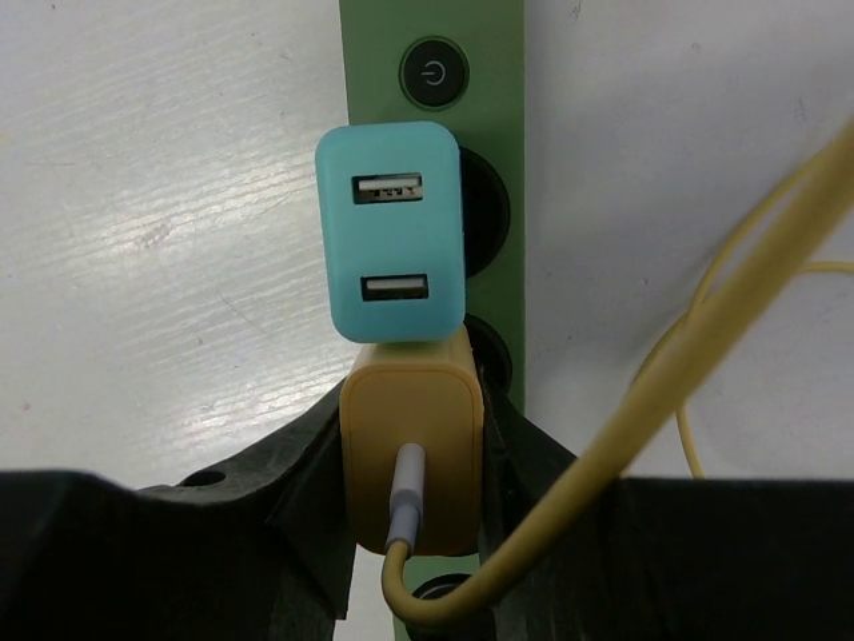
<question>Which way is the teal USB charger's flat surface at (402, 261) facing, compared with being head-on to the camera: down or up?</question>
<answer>Down</answer>
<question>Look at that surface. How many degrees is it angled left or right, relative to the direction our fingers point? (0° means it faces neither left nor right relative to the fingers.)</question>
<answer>Right by 1 degree</answer>
